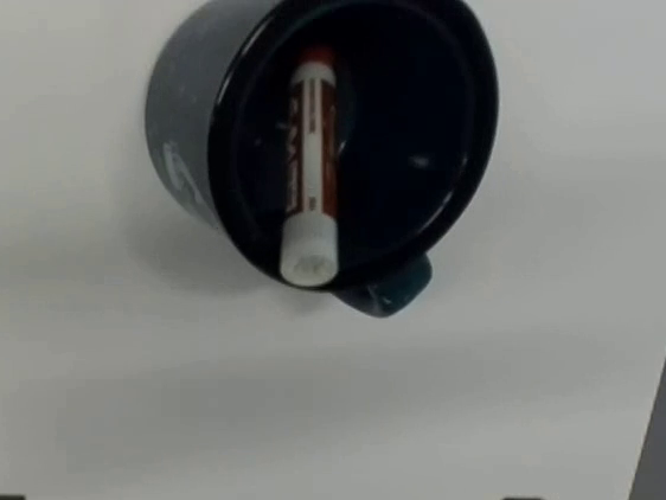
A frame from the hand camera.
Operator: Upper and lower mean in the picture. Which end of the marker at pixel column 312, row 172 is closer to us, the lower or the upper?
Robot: The lower end
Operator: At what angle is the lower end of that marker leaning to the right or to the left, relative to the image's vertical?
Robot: To the left by 2°
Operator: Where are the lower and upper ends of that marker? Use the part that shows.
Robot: column 308, row 288 and column 316, row 48
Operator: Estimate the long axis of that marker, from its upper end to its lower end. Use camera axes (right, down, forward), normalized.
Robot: [0.01, 0.78, -0.62]
